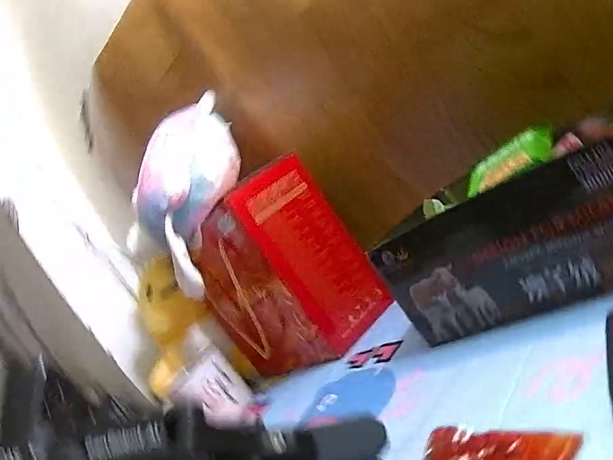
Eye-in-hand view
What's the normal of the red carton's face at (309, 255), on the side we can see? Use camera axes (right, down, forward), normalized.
x=0.45, y=-0.31, z=-0.84
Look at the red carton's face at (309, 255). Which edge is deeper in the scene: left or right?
Right.
